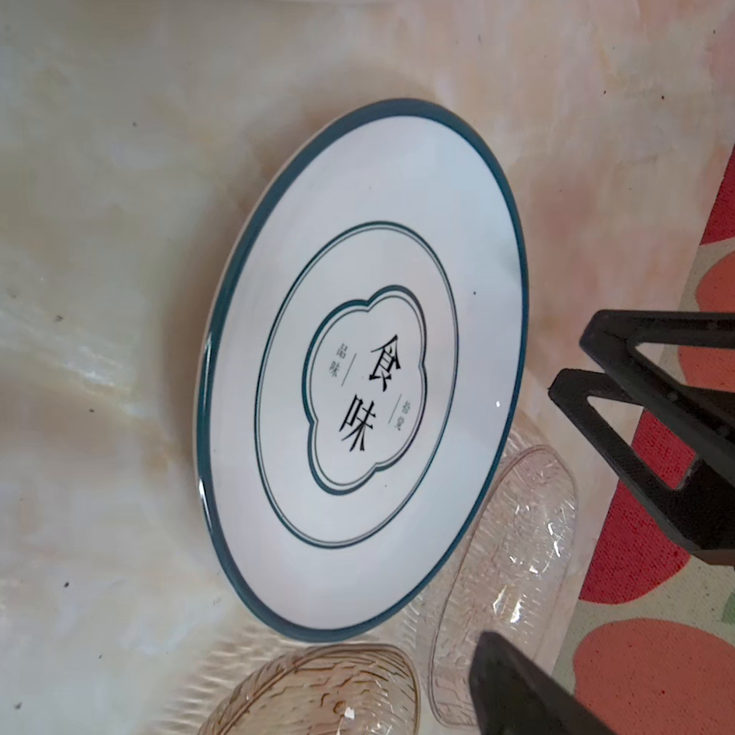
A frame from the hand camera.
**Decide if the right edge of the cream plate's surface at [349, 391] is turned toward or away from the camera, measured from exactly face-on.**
Away

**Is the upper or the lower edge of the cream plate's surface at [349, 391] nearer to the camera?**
Upper

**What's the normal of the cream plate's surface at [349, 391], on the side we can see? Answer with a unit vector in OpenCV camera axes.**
x=0.78, y=0.19, z=-0.59

